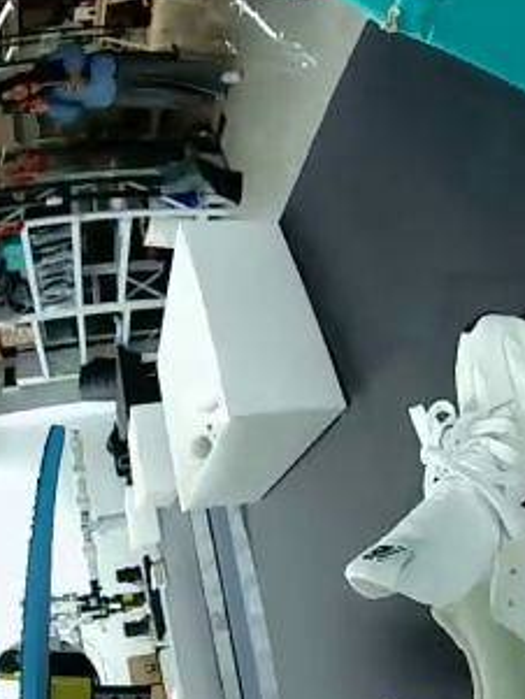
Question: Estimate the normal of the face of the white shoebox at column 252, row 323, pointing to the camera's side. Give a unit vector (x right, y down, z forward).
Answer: x=0.32, y=-0.56, z=-0.76

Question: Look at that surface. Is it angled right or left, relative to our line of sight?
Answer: right

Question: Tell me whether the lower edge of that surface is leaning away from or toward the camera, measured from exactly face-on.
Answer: toward

